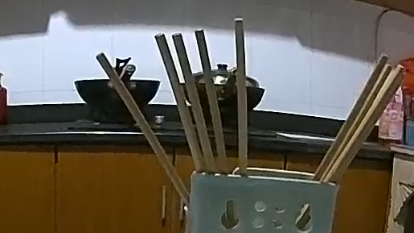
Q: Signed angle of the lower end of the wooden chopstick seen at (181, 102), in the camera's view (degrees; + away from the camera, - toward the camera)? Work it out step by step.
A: Ends: lower (201, 171); upper (159, 33)
Axis, upper to lower (right, down, forward): (0.22, 0.89, 0.39)
Result: 21
